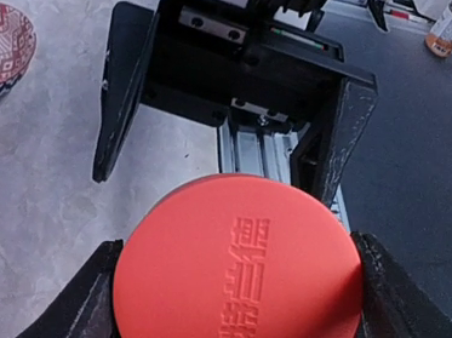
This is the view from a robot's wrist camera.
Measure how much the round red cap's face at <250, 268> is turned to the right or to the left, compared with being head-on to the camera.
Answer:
right by 6°
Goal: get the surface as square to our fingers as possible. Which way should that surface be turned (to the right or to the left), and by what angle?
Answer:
turn it left by 6°
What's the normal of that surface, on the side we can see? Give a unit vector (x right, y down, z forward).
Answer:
[0.05, -0.04, -1.00]
